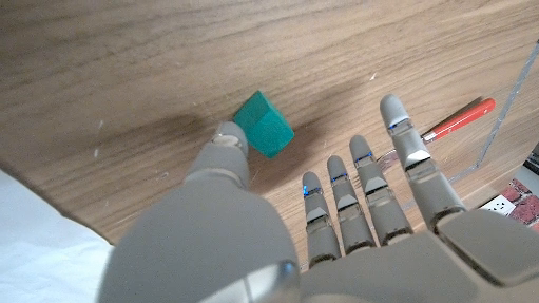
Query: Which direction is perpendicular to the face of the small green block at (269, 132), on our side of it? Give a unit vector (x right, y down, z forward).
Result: x=0.30, y=0.48, z=-0.83
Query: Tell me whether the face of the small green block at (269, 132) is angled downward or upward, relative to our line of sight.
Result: down
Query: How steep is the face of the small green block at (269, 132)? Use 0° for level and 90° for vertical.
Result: 3°
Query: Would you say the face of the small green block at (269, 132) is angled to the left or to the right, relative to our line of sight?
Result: right
